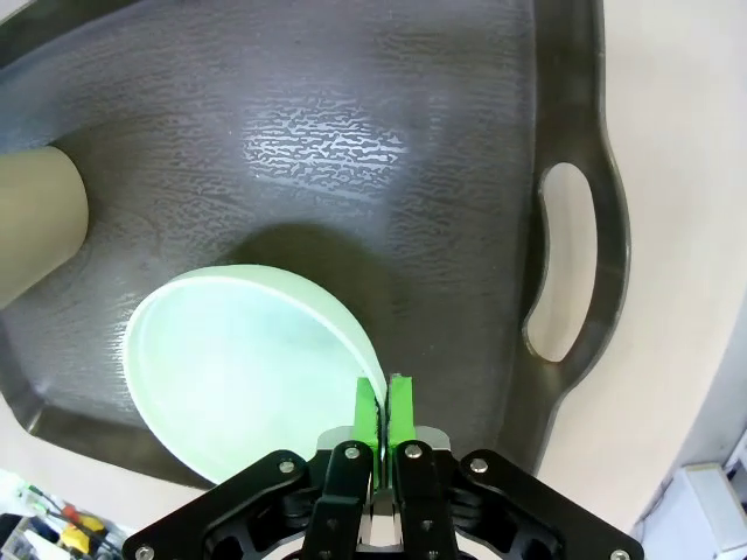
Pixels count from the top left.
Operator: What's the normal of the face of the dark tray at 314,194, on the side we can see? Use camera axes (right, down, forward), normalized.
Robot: [-0.11, 0.42, -0.90]
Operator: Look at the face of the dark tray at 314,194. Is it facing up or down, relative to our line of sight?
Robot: Down.
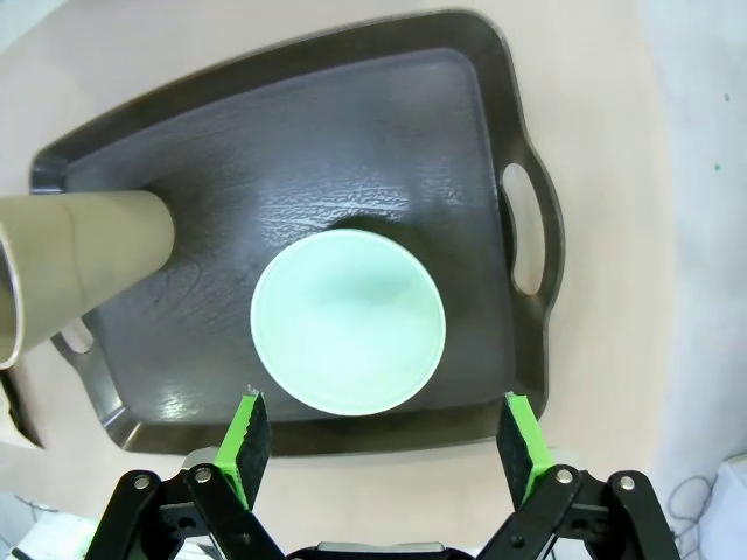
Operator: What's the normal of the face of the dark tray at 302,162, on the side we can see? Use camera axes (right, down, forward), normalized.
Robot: [-0.11, 0.26, -0.96]
